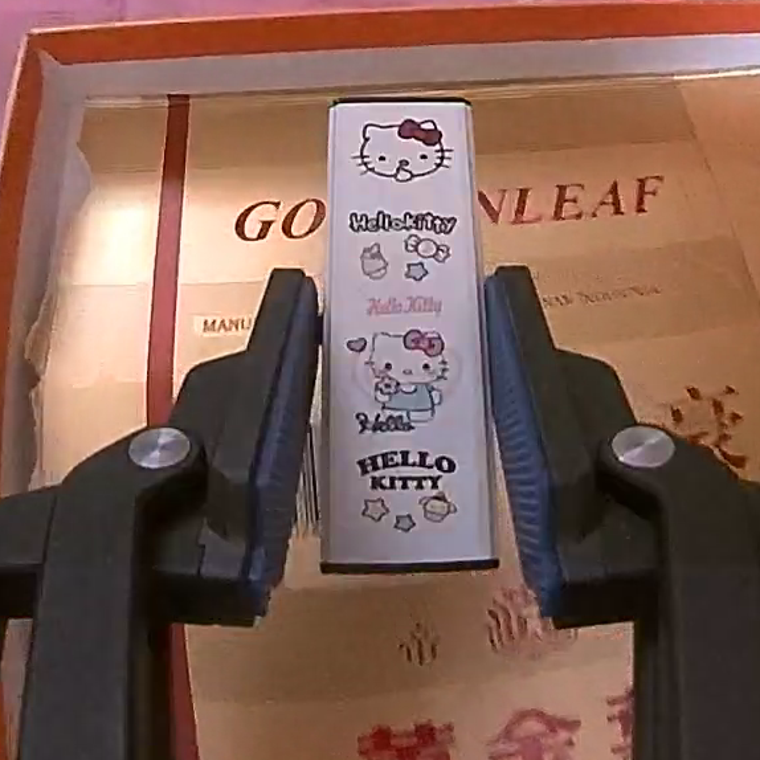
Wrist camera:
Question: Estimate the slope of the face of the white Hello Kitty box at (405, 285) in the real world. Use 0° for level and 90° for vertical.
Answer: 1°

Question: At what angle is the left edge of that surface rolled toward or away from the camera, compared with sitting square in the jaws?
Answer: Toward by 3°

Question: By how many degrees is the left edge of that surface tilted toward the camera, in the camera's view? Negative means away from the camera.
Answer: 4

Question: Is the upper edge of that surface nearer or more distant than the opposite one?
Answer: More distant

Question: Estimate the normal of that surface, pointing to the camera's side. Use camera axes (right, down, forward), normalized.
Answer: x=0.03, y=-0.30, z=-0.95

